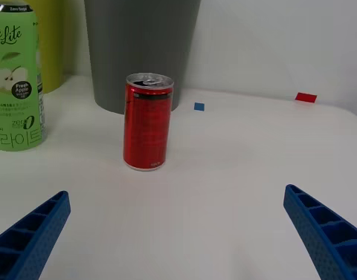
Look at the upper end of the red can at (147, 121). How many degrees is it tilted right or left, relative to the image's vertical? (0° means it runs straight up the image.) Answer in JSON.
{"direction": "right", "degrees": 4}
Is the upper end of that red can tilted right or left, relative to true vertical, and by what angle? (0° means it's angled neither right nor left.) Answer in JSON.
{"direction": "left", "degrees": 1}
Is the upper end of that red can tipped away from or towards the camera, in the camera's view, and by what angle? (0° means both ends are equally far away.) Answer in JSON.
{"direction": "towards", "degrees": 25}
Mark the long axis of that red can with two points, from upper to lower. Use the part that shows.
(150, 73) and (144, 170)
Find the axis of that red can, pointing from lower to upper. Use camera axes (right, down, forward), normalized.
(0.10, -0.89, -0.45)
